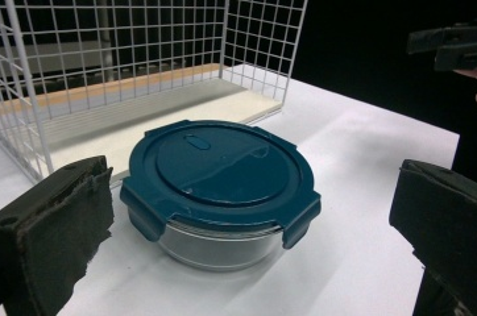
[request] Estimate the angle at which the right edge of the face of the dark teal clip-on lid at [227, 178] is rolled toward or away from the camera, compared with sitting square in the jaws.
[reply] 8 degrees away from the camera.
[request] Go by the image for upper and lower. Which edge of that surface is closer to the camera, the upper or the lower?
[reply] The lower edge.
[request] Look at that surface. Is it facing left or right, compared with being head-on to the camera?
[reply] Right.
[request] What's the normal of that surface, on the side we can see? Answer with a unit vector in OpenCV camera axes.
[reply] x=0.16, y=-0.83, z=-0.54
